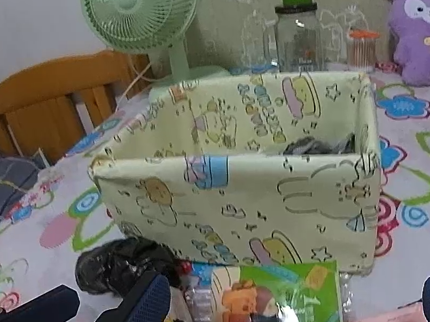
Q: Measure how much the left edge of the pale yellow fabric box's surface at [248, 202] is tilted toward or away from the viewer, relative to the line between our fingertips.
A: away by 7 degrees
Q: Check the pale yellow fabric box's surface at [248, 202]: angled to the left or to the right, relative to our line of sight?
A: left
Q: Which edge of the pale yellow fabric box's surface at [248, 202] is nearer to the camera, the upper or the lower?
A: upper
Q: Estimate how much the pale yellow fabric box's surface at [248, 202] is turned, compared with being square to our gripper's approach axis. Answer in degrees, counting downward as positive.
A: 23
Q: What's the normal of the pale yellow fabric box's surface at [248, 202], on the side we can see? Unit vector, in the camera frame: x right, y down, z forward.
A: (-0.31, 0.56, -0.77)
